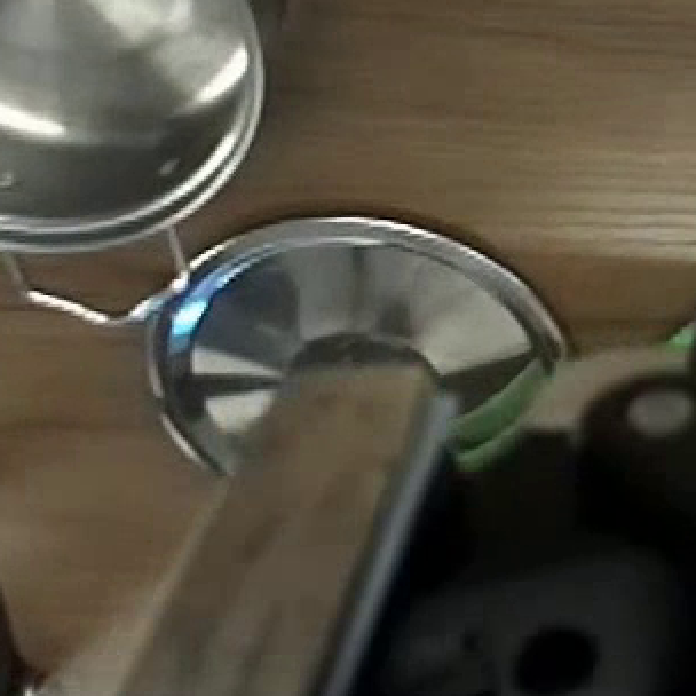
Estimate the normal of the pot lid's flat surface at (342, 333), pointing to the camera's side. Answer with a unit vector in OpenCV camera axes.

x=-0.25, y=0.64, z=-0.72

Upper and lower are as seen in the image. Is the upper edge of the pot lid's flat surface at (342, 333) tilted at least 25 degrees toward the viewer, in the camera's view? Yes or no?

Yes.

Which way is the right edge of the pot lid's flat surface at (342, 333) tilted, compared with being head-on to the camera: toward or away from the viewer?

Toward the viewer.

